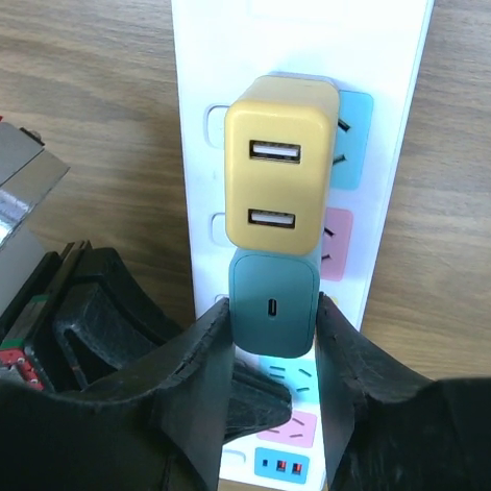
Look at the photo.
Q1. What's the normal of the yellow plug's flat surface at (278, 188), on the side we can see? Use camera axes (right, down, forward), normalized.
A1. [-0.26, 0.48, -0.84]

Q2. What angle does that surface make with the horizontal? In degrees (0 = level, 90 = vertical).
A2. 1 degree

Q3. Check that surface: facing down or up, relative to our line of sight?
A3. down

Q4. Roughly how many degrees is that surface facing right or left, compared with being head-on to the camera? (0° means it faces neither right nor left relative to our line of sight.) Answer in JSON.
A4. {"direction": "left", "degrees": 12}

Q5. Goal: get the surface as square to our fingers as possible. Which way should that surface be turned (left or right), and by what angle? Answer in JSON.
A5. {"turn": "right", "degrees": 11}

